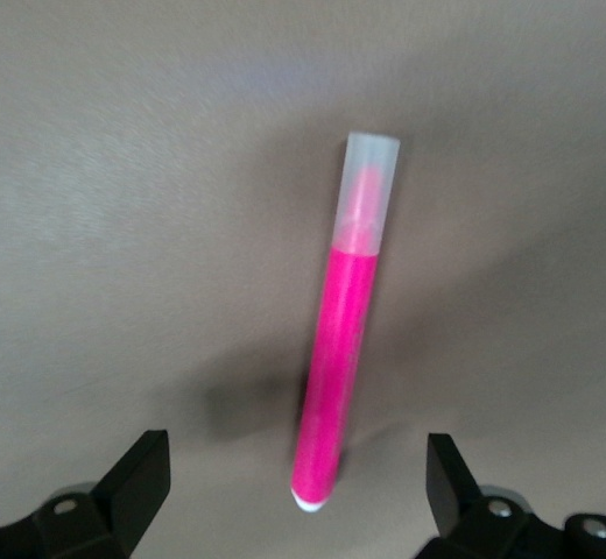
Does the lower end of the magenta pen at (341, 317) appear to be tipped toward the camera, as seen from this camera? No.
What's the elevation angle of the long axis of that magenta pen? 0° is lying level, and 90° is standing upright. 3°.
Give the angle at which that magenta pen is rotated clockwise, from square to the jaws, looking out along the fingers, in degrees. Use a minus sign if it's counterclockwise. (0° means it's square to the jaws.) 10
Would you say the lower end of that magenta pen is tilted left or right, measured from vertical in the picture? Left.
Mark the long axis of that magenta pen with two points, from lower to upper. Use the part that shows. (308, 511) and (373, 134)
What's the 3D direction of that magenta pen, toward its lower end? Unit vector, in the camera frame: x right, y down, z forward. (-0.15, 0.97, 0.22)
